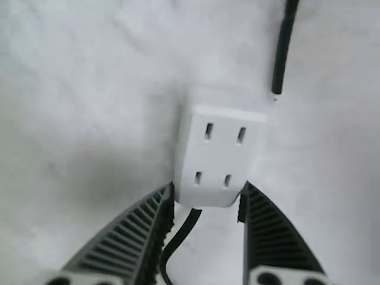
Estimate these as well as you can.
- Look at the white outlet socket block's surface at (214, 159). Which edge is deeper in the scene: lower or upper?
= The lower edge
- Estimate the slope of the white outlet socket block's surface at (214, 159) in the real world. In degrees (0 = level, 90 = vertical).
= 5 degrees
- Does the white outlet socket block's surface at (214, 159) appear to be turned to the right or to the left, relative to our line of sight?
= To the right
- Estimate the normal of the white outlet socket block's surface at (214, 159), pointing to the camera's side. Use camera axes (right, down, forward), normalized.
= (0.11, 0.49, -0.87)
